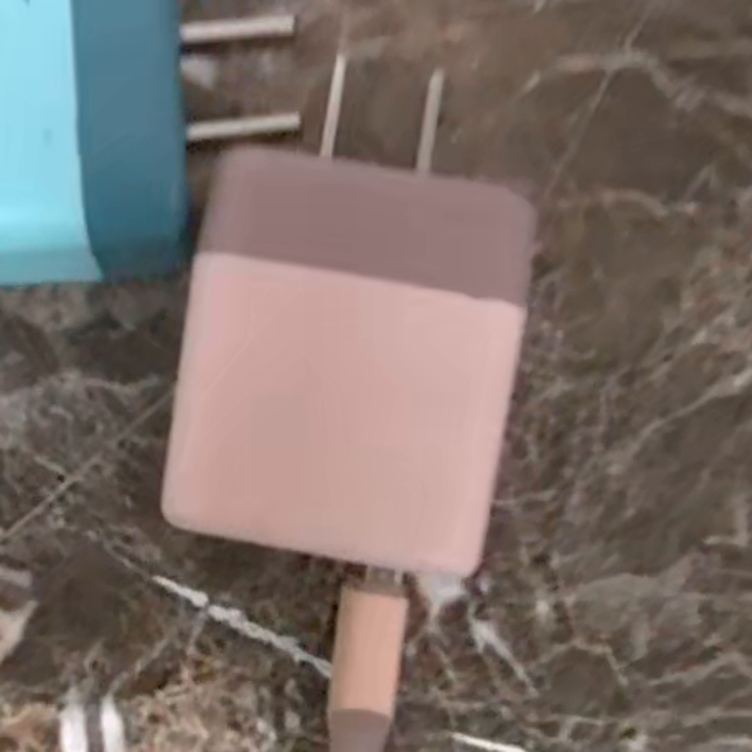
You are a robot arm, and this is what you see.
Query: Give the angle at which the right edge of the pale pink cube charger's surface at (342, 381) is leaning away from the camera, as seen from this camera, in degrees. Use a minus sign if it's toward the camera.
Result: 6
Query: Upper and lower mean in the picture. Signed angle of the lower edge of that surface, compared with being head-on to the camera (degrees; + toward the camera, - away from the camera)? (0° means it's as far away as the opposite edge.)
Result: 5
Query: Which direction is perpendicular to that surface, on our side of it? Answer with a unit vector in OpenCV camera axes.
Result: (0.14, -0.08, -0.99)
